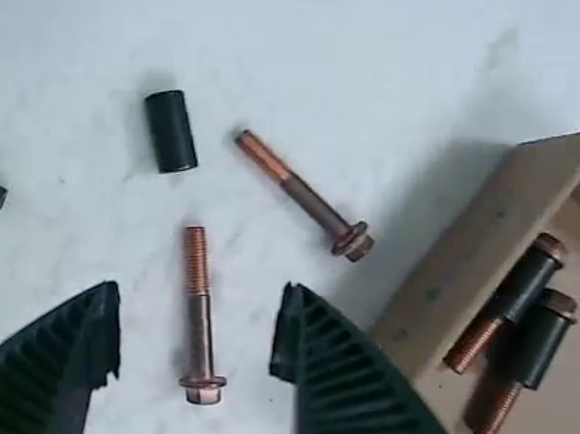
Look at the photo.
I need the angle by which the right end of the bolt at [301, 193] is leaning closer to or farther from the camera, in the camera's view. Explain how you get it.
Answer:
Ends: right [365, 253]; left [239, 134]
Axis, left to right (right, down, forward): (0.71, 0.68, 0.20)
Result: farther by 11°
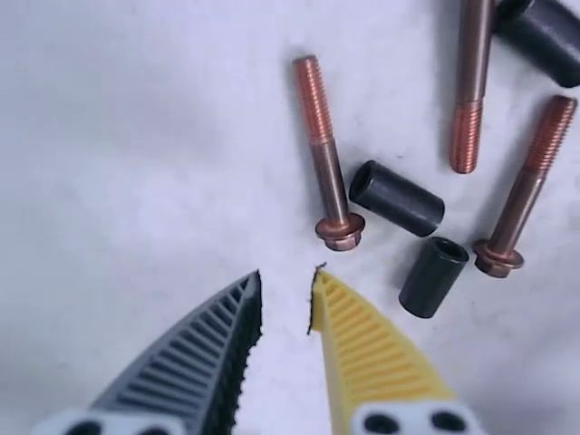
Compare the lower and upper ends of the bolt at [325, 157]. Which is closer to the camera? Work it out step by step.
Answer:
Ends: upper [305, 56]; lower [344, 251]
Axis, lower to upper (right, down, forward): (-0.23, -0.90, -0.36)
Result: upper
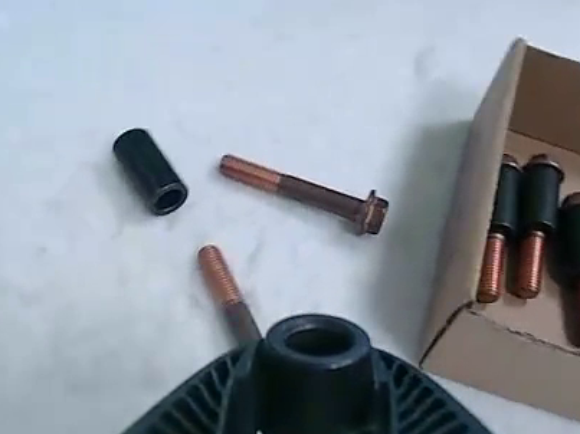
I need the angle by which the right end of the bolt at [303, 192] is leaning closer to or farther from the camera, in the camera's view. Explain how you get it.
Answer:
Ends: right [383, 219]; left [220, 163]
Axis, left to right (right, down, forward): (0.92, 0.32, -0.22)
Result: closer by 13°
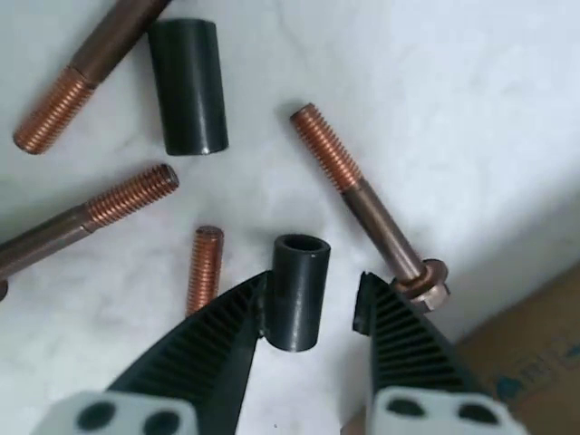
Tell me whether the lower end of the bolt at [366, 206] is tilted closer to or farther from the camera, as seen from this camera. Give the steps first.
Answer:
Ends: lower [437, 306]; upper [299, 110]
Axis, upper to lower (right, down, forward): (0.59, 0.78, 0.19)
Result: farther
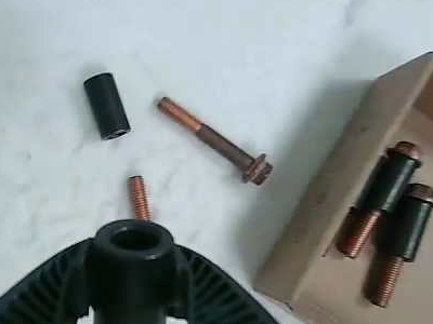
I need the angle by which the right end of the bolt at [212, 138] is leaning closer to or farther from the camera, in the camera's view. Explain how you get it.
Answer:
Ends: right [267, 177]; left [158, 100]
Axis, left to right (right, down, forward): (0.81, 0.58, 0.08)
Result: farther by 2°
